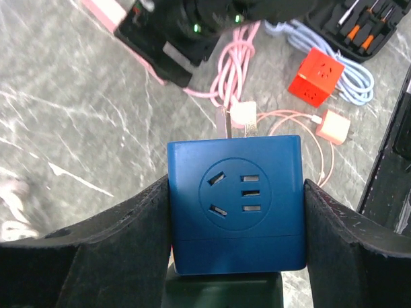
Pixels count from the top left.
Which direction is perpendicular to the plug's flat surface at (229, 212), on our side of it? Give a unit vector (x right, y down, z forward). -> (-0.18, -0.08, -0.98)
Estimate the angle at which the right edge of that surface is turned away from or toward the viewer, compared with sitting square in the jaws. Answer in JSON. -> {"direction": "toward", "degrees": 1}
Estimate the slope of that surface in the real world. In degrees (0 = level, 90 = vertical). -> 12 deg.
